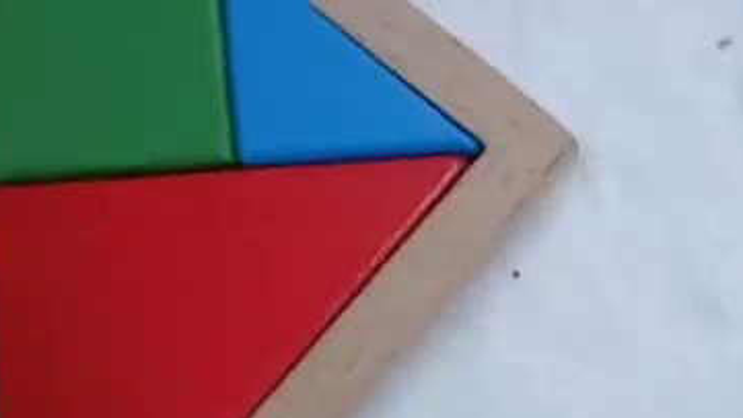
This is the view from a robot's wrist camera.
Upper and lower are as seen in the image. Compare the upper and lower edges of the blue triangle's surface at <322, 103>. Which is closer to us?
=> Lower
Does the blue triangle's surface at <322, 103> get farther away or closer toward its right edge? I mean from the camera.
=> Closer
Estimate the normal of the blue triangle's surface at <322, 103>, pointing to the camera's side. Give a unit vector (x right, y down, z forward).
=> [-0.20, -0.29, -0.94]
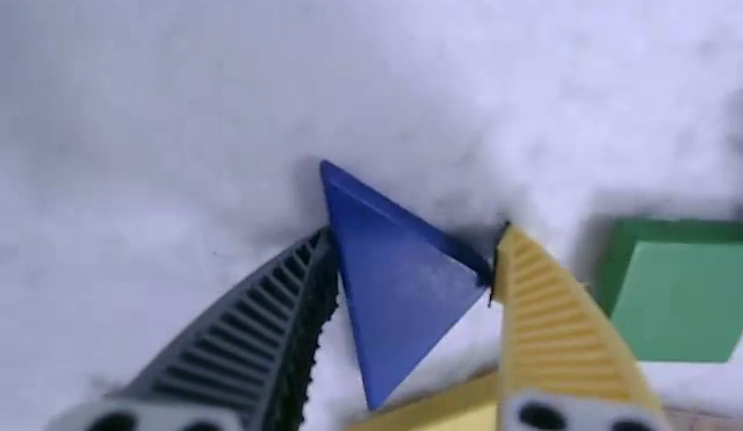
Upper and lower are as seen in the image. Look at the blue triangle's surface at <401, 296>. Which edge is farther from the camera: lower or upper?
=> Lower
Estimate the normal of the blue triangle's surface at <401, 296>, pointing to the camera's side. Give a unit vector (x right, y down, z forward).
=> [0.04, 0.49, -0.87]
